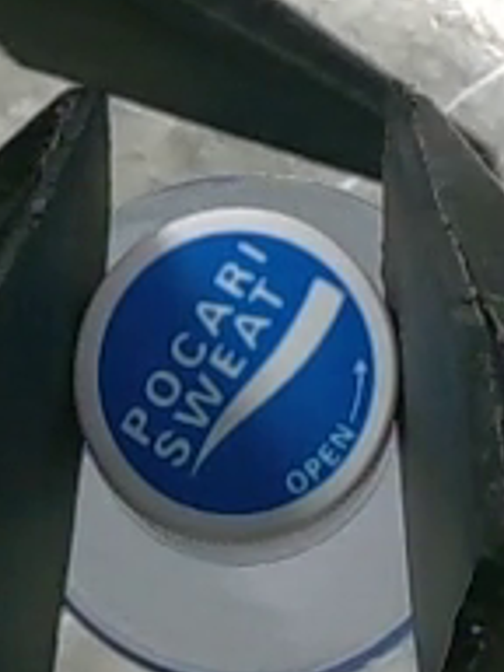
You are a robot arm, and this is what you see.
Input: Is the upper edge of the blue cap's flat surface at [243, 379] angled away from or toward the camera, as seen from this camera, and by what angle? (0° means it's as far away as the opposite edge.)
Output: Away by 3 degrees
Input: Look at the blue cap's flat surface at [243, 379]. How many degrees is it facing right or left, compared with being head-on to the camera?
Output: Left by 5 degrees
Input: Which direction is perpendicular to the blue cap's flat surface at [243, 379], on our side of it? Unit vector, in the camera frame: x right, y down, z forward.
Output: (-0.08, -0.08, -0.99)
